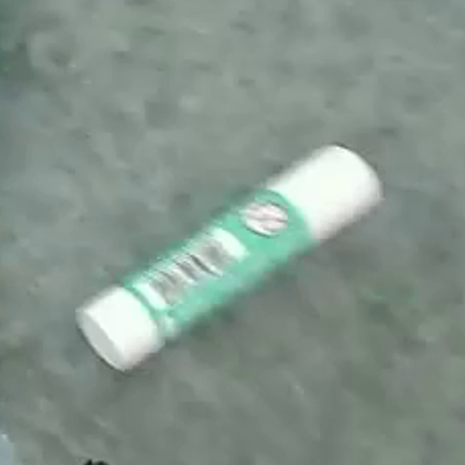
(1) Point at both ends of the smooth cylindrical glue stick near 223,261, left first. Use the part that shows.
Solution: 94,349 and 367,163
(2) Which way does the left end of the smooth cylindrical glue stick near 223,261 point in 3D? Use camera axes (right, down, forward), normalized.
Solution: x=-0.73, y=0.53, z=-0.44
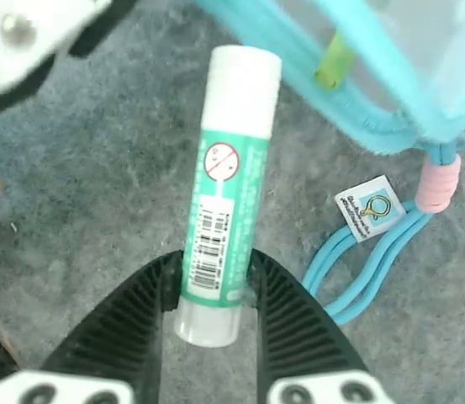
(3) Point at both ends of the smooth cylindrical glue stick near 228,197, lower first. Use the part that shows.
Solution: 206,346 and 250,47
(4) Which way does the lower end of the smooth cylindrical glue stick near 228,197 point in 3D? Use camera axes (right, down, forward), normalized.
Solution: x=-0.15, y=0.98, z=0.15
